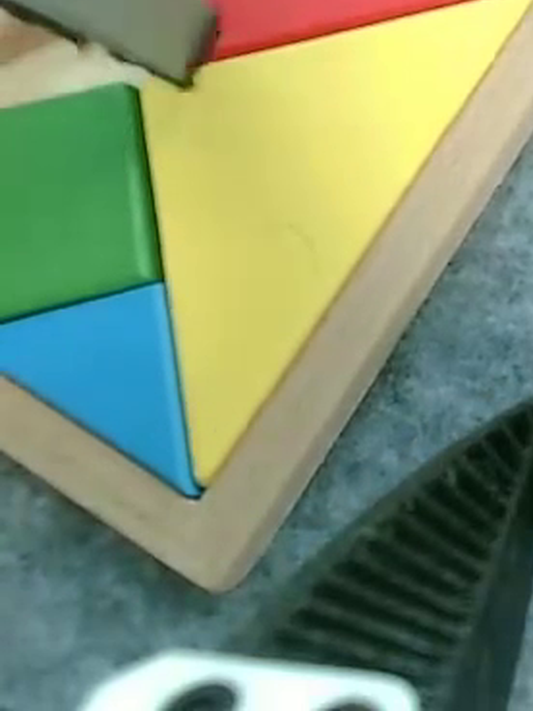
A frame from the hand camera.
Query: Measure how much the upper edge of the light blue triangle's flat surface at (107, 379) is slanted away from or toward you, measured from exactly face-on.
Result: away by 6 degrees
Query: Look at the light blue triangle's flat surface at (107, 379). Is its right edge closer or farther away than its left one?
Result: closer
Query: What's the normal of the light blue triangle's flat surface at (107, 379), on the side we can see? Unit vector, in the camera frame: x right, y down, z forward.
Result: [-0.42, -0.10, -0.90]
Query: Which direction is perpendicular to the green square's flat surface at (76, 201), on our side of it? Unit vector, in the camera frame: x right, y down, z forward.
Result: [-0.41, -0.12, -0.90]
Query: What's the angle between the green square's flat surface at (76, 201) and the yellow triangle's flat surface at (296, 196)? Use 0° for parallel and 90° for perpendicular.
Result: 1 degree
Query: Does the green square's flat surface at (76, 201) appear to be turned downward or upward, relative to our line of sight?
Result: up
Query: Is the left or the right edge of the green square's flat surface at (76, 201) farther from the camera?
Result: left
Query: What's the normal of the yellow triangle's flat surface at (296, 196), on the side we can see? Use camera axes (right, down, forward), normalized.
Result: [-0.40, -0.11, -0.91]
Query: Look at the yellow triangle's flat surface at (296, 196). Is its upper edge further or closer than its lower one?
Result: further
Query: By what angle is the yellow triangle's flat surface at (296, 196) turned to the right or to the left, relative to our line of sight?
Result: left by 23 degrees
